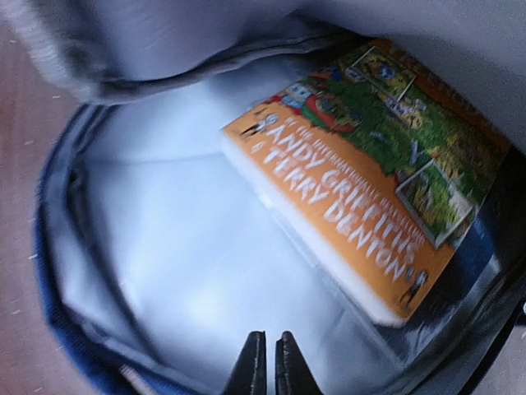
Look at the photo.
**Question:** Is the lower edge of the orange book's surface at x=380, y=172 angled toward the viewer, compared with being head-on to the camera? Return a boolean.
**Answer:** true

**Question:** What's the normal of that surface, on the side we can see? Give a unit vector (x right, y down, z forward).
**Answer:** x=0.01, y=-0.33, z=-0.94

